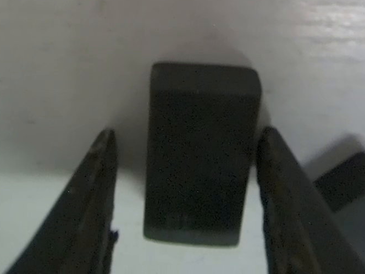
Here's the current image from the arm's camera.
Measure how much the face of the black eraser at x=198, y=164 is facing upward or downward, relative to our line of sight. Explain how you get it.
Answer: Normal (right, down, forward): [-0.03, 0.67, -0.74]
Result: Downward by 45 deg
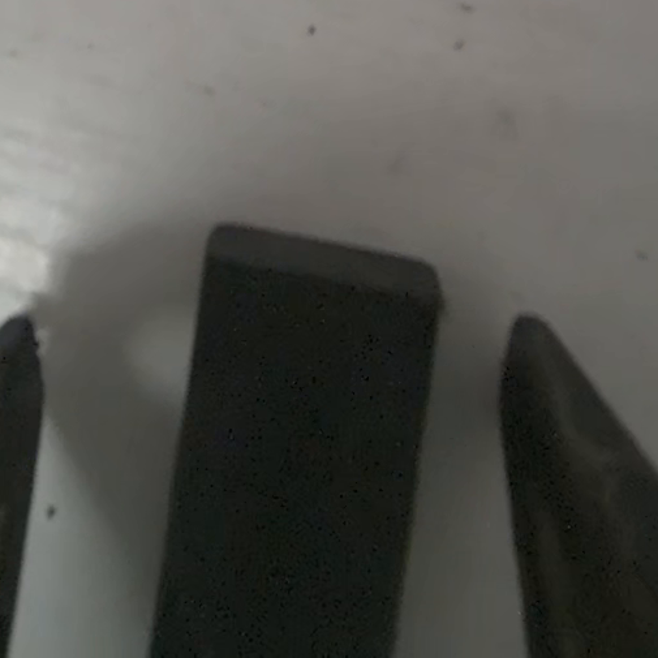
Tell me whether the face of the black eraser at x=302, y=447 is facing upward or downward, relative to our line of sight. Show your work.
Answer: Normal (right, down, forward): [0.01, 0.41, -0.91]
Result: Downward
